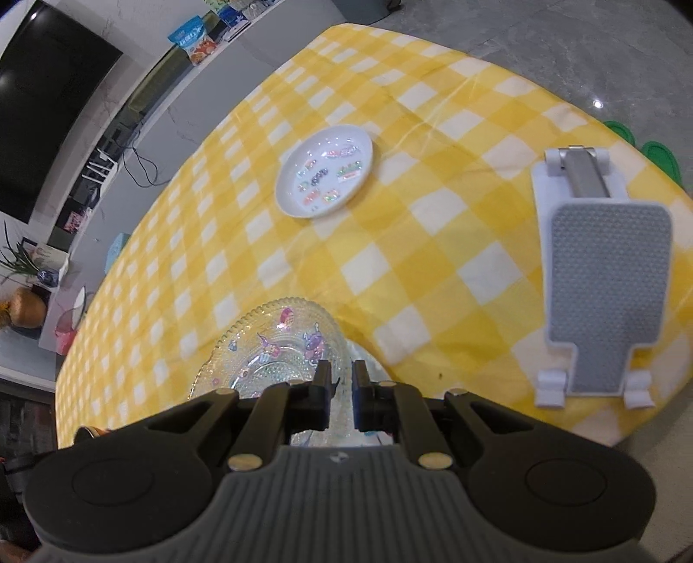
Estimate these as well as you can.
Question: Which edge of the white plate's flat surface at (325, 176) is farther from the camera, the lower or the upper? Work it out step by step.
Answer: Normal (right, down, forward): x=-0.50, y=-0.31, z=-0.81
Result: upper

